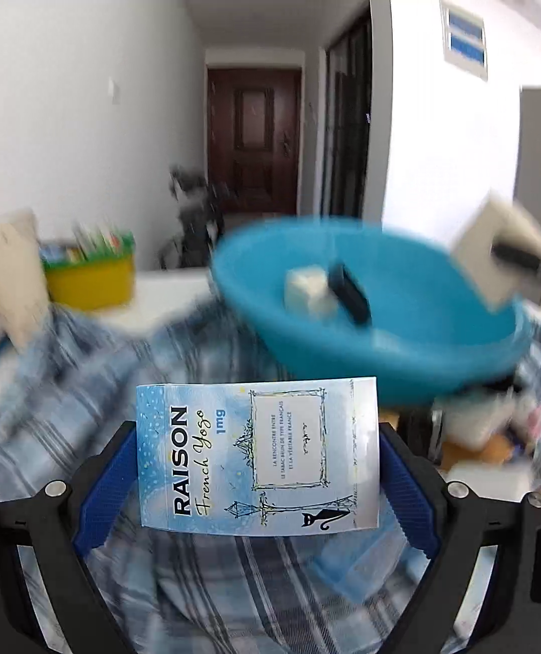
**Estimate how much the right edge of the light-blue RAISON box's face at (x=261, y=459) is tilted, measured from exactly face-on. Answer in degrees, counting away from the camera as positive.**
-5

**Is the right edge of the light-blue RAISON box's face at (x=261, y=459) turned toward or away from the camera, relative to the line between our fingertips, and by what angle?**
6° toward the camera.

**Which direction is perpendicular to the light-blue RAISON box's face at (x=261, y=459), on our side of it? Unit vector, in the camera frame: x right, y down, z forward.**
[-0.05, -0.29, -0.96]

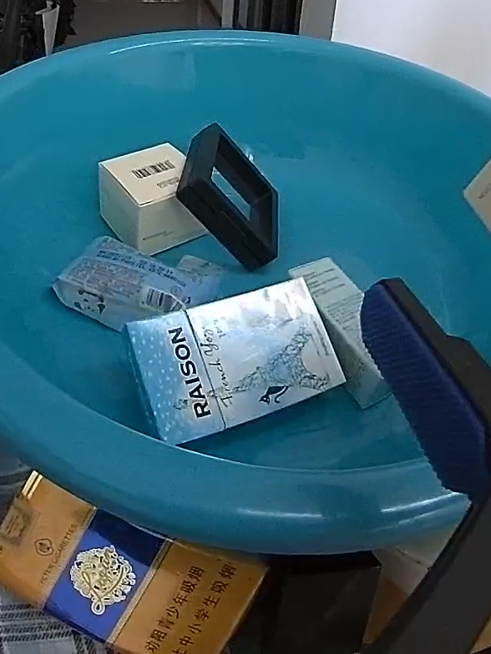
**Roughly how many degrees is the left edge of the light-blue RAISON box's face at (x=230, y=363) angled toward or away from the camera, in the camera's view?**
18° toward the camera.

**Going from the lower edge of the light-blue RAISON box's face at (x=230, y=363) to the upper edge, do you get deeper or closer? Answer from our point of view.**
Deeper.

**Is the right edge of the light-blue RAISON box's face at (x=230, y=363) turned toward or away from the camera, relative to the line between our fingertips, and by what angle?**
9° away from the camera.

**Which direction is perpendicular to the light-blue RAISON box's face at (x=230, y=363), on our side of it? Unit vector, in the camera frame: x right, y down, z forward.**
[0.32, -0.25, -0.91]

